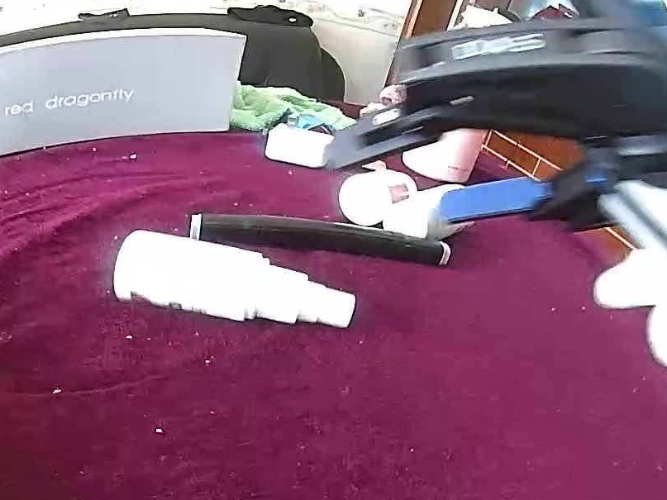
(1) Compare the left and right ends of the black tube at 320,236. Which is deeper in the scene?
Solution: Right.
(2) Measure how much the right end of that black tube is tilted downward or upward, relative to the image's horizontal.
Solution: 6 degrees down.
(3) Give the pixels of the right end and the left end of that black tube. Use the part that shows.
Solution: 449,256 and 189,227
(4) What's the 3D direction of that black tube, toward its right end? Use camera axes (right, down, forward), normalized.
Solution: (0.96, 0.12, 0.24)
